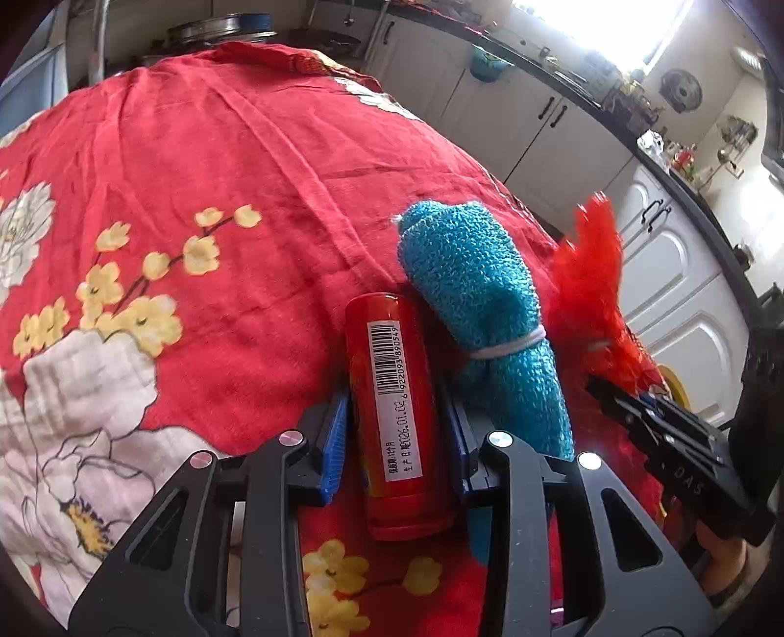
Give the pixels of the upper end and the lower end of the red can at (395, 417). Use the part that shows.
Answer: (376, 292) and (414, 538)
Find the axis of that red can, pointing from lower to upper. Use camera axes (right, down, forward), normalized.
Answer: x=-0.15, y=-0.93, z=0.34
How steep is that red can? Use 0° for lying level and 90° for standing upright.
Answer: 7°
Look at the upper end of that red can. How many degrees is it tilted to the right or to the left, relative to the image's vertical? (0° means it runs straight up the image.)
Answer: left by 9°
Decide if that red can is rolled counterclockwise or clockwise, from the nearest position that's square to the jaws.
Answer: CCW
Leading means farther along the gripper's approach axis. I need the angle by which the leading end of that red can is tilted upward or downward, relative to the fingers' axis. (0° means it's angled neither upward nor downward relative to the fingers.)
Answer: up by 53°
